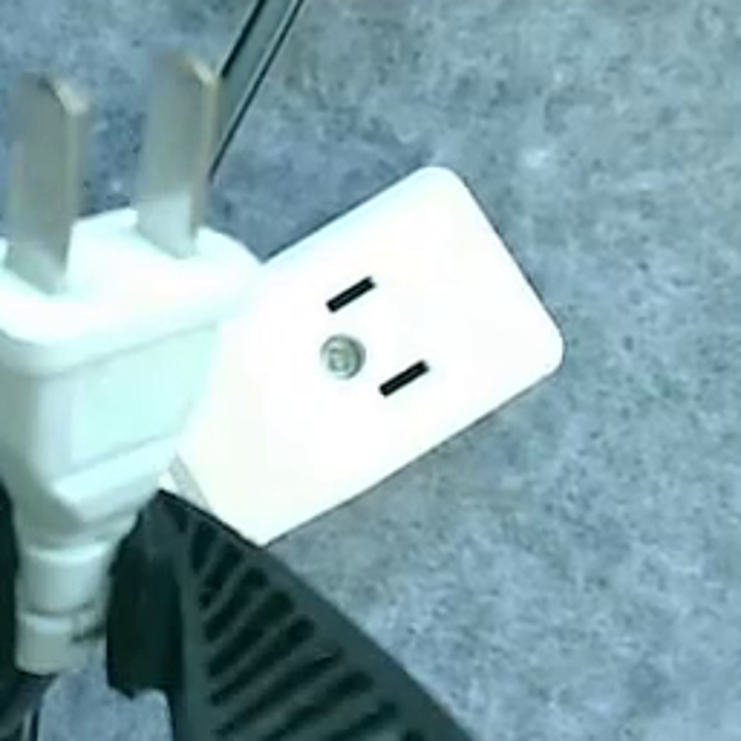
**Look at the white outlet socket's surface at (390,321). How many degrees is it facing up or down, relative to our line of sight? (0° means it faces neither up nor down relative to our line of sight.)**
up by 8°

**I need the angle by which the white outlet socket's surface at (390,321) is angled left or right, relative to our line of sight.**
right by 14°

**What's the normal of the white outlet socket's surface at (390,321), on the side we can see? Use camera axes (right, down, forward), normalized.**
(0.22, -0.10, -0.97)

